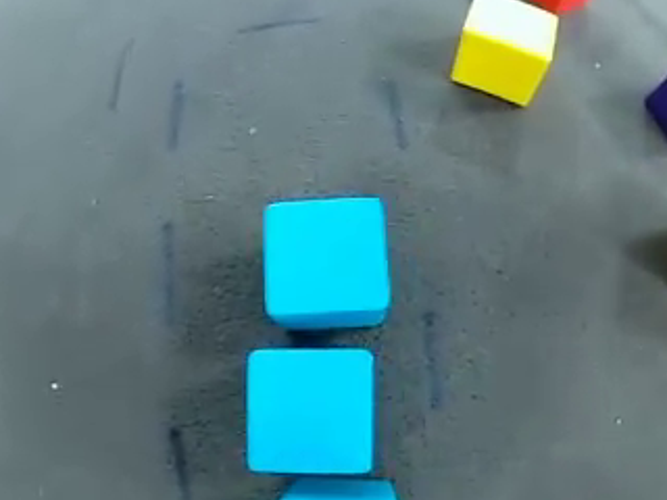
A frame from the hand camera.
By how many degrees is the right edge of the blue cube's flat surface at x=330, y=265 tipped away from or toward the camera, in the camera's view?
4° toward

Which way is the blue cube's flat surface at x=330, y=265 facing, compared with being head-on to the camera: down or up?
up

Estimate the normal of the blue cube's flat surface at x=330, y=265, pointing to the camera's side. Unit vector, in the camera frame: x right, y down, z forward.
[-0.07, -0.32, -0.95]

